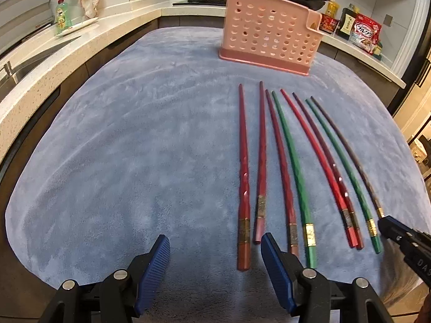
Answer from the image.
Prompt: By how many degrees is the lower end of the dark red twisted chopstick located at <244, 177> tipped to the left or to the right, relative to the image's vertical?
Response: 1 degree right

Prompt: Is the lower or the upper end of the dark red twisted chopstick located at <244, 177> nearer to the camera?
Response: lower

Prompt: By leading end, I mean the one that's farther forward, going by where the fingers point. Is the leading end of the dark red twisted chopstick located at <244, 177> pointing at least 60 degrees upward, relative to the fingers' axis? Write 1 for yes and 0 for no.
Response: 0

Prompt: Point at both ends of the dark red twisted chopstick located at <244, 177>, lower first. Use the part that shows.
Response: <242, 270> and <240, 83>

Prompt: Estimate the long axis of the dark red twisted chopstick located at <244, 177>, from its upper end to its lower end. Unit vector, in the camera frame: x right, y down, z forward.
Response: [-0.07, 0.79, -0.60]

